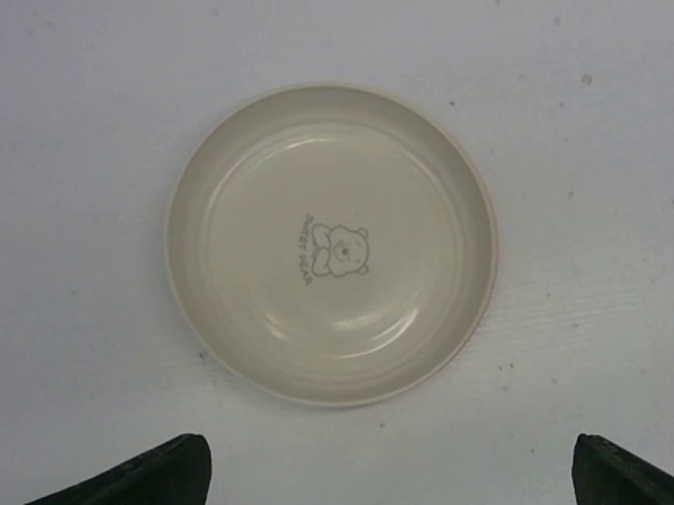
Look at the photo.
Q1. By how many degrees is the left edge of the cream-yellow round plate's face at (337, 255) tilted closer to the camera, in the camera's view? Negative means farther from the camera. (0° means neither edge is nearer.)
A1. -1

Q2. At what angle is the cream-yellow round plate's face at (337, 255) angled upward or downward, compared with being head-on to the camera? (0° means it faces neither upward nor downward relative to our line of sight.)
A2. up by 14 degrees

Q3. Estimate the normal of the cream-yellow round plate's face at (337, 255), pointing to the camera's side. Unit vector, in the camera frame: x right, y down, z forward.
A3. x=-0.02, y=-0.25, z=-0.97

